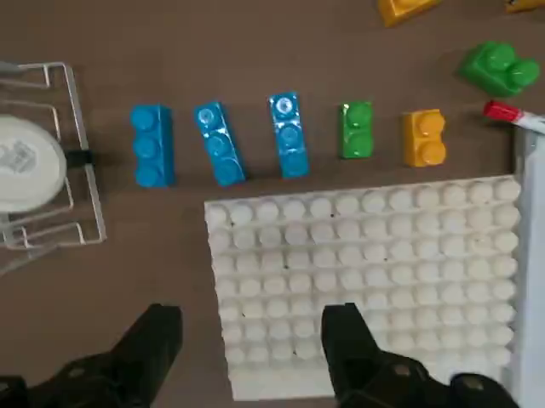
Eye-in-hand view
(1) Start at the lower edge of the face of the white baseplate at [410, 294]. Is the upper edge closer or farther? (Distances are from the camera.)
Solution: closer
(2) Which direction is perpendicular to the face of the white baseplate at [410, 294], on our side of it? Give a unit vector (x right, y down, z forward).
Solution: x=-0.04, y=0.19, z=-0.98
